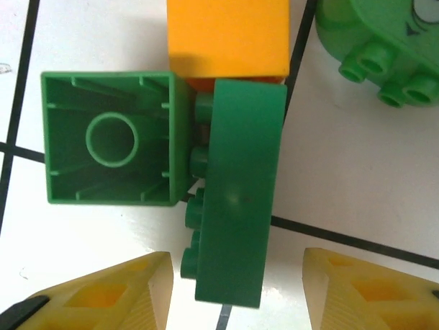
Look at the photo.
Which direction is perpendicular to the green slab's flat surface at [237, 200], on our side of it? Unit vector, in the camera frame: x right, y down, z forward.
x=-0.05, y=0.16, z=-0.99

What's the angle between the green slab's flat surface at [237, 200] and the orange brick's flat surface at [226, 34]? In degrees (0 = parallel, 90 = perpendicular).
5°

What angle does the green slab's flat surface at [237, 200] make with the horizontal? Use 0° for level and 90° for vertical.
3°

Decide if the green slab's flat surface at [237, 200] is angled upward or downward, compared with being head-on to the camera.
downward

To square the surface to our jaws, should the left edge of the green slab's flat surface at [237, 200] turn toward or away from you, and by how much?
0°

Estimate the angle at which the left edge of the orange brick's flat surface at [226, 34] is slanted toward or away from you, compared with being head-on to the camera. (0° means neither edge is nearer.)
away from me by 6°

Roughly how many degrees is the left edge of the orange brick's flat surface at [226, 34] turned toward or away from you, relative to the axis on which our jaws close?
away from me by 4°

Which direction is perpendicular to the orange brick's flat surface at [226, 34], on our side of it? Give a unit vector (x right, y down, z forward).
x=-0.12, y=0.12, z=-0.99

